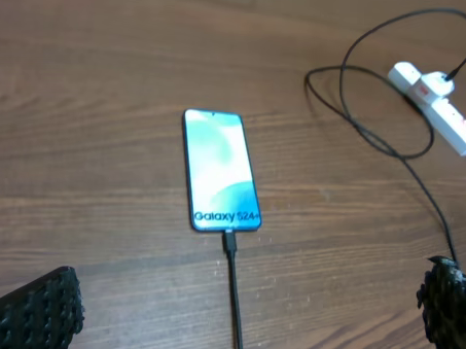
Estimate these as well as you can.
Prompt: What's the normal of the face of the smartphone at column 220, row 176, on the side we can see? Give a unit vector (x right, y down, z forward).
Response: x=0.30, y=-0.52, z=-0.80

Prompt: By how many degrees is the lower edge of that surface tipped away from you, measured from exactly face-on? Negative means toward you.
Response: -33

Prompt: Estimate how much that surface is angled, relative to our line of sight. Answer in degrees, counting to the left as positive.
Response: -18

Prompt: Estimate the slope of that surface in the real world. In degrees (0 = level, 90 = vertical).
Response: 1 degree

